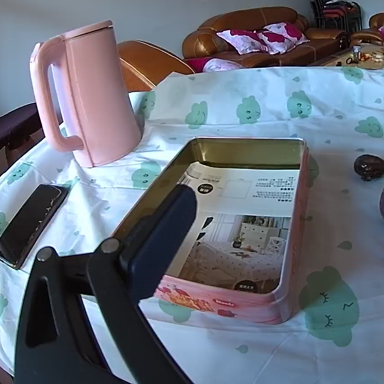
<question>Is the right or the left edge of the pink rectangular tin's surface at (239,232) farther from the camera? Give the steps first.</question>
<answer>Normal (right, down, forward): x=-0.25, y=-0.76, z=-0.59
Result: The left edge</answer>
